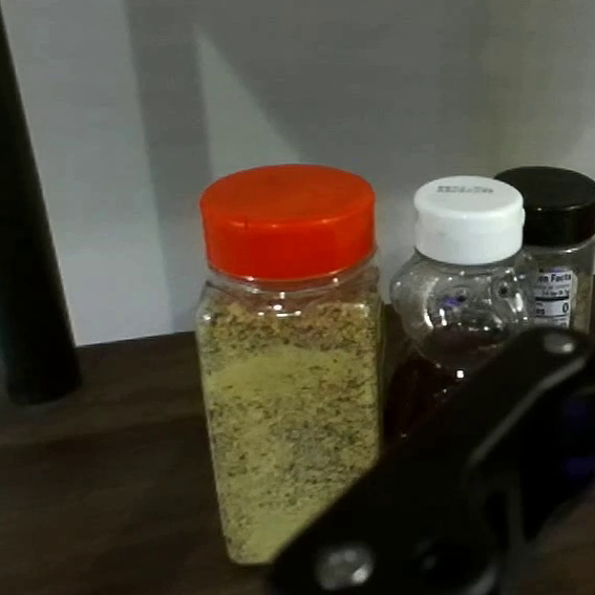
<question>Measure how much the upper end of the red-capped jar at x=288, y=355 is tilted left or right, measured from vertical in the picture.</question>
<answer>0°</answer>
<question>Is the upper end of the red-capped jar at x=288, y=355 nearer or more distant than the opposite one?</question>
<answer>nearer</answer>
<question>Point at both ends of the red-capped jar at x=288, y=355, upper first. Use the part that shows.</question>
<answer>x=288, y=164 and x=286, y=562</answer>
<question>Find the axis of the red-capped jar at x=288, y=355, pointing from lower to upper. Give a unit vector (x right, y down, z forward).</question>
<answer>[-0.01, -0.89, -0.45]</answer>
